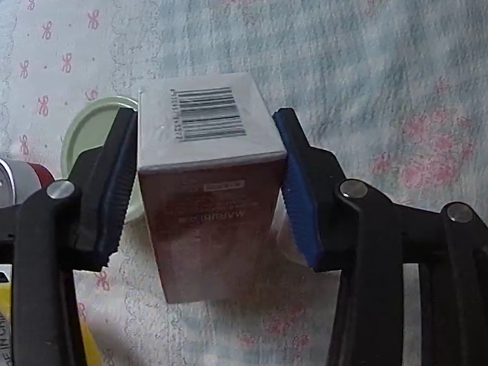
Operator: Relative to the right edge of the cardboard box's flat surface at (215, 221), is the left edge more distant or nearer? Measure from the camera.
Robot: Nearer
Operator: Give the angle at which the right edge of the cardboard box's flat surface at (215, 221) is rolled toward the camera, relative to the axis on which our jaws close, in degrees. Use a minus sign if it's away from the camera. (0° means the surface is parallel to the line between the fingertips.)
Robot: -6
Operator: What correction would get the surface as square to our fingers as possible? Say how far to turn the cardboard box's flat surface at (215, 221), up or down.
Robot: Turn it up by 10 deg
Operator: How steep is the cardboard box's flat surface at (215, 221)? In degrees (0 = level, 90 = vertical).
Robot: 55 deg
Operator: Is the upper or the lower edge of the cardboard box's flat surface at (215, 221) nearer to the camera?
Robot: Upper
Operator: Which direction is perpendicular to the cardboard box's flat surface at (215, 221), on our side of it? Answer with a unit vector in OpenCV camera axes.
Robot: (0.20, 0.75, -0.63)
